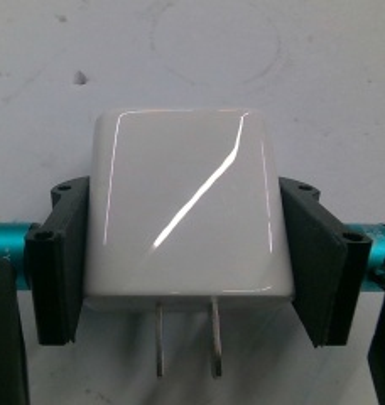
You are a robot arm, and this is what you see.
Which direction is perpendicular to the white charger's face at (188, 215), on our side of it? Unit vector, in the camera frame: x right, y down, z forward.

(0.09, -0.36, -0.93)

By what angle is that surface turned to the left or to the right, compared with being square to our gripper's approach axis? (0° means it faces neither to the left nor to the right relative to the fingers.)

To the left by 1°

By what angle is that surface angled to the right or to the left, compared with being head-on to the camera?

To the right by 5°

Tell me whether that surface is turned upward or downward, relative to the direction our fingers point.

Upward

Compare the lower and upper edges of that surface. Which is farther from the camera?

The upper edge

